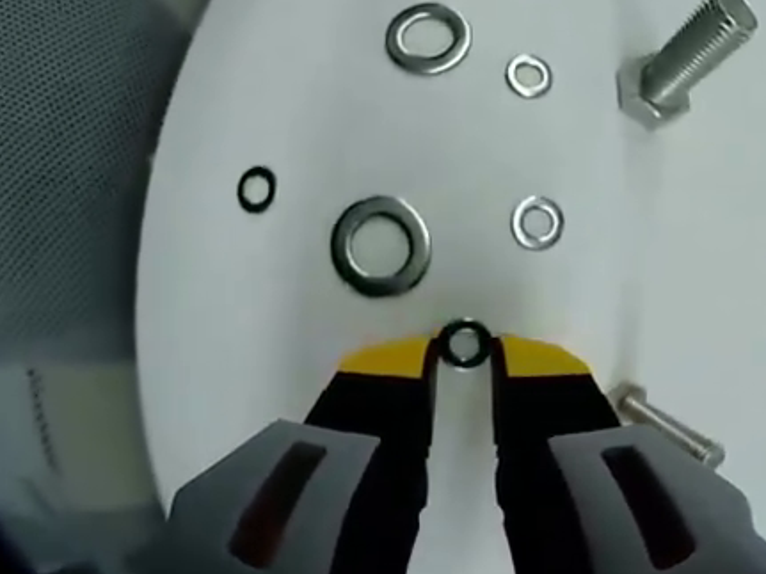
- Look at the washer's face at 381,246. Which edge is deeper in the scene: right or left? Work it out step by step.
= Normal (right, down, forward): [-0.17, 0.05, -0.98]
Result: Left
